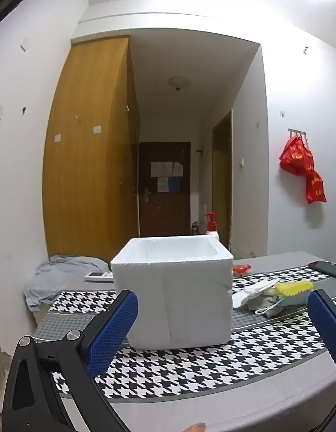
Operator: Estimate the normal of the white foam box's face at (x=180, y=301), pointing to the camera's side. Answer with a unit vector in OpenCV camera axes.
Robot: [-0.02, 0.10, -0.99]
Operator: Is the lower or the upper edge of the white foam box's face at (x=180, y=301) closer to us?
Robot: Upper.
